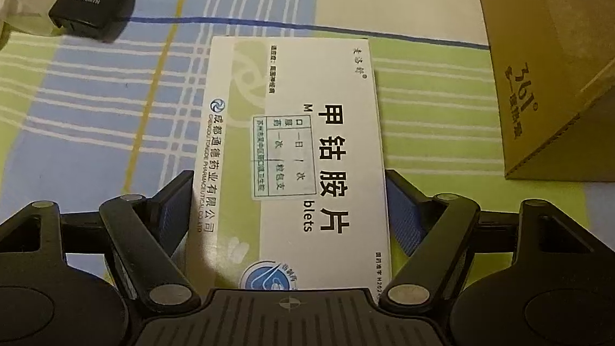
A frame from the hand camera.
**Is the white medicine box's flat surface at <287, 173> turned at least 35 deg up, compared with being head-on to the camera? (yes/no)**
No.

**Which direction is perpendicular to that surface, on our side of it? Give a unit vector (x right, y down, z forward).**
[0.03, -0.30, -0.95]

